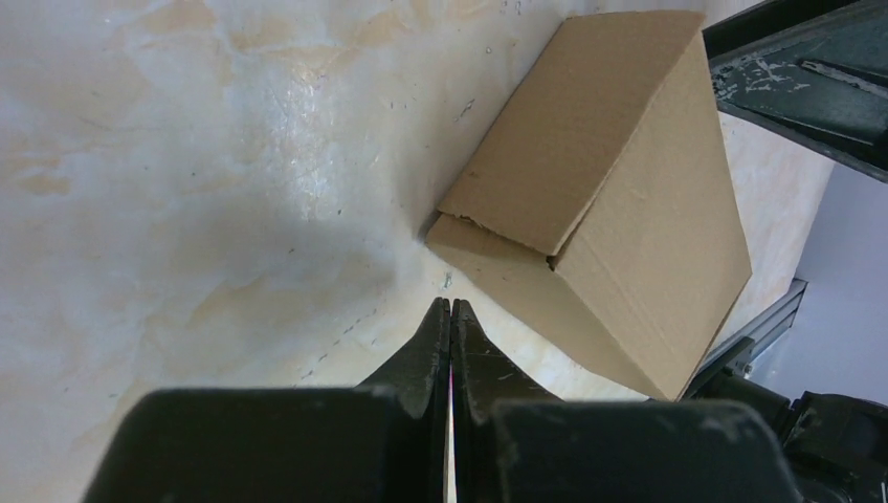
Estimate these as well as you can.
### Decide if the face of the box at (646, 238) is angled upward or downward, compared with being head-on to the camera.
Down.

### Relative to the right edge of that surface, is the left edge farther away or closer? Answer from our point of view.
Closer.

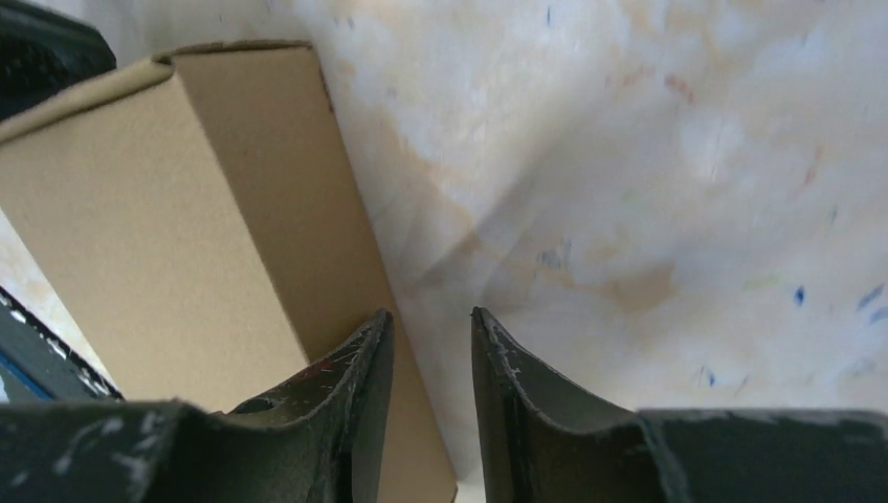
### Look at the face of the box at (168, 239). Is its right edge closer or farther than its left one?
Closer.

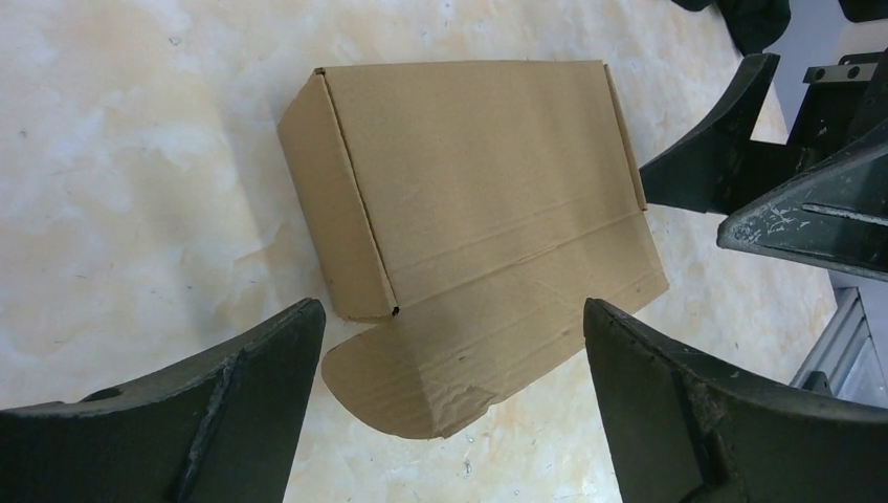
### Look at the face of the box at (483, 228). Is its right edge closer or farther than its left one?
Farther.

